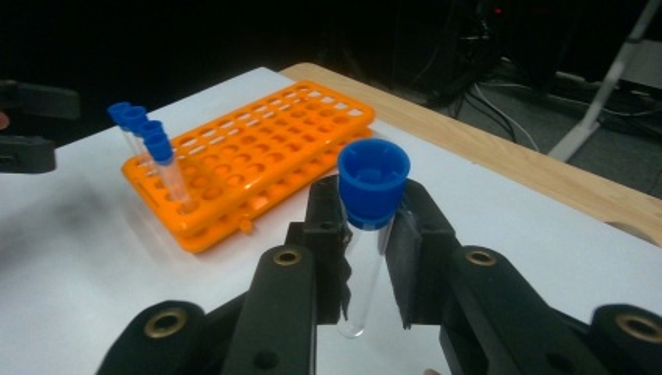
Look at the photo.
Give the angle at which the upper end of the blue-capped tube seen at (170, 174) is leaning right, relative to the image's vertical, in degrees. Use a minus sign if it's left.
-23

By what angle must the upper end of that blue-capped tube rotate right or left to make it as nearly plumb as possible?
Turn it left by 1 degree

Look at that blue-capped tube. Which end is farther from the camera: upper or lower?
The lower end

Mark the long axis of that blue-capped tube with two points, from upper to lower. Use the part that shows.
(153, 134) and (187, 212)

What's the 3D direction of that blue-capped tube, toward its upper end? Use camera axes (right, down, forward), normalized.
(0.05, -0.66, -0.75)

